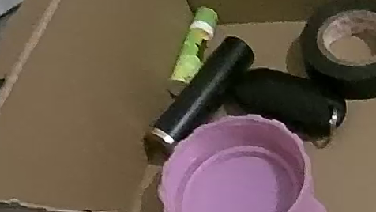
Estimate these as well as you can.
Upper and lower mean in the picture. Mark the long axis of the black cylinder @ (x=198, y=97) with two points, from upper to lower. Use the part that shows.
(x=245, y=42) and (x=151, y=151)
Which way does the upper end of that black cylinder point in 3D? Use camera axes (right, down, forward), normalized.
(0.60, -0.68, 0.42)
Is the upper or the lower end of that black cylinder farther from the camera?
The upper end.
